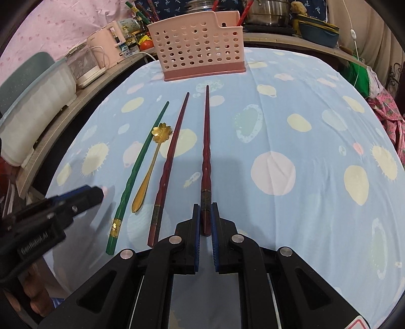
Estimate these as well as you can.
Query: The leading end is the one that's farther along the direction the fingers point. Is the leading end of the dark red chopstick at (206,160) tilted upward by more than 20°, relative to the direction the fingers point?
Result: yes
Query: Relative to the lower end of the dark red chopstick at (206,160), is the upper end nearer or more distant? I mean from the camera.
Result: more distant
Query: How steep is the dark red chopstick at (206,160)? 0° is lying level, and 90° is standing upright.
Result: 1°
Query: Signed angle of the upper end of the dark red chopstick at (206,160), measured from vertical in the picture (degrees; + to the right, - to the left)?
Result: 1
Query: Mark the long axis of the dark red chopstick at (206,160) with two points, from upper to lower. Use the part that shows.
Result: (207,85) and (205,236)
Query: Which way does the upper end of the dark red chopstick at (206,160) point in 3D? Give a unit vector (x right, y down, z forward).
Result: x=0.03, y=-0.81, z=0.59
